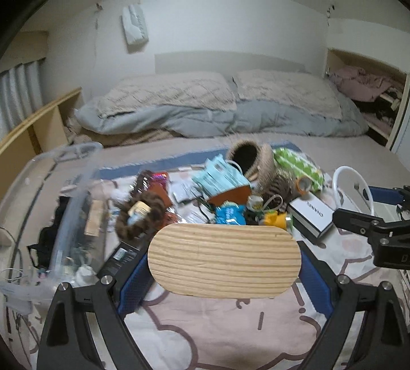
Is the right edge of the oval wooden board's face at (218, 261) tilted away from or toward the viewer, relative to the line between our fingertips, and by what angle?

2 degrees toward the viewer

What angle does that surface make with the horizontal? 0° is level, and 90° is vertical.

34 degrees

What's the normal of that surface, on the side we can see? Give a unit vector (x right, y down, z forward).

[-0.12, -0.27, -0.96]

